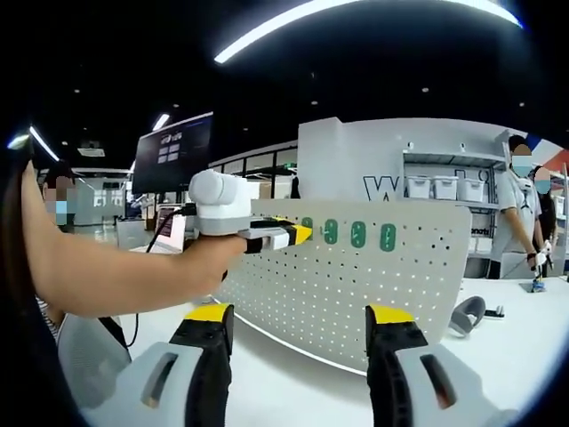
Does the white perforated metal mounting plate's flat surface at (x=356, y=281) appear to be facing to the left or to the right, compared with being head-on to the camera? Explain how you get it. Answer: Normal (right, down, forward): x=-0.63, y=0.02, z=-0.78
Result: Left
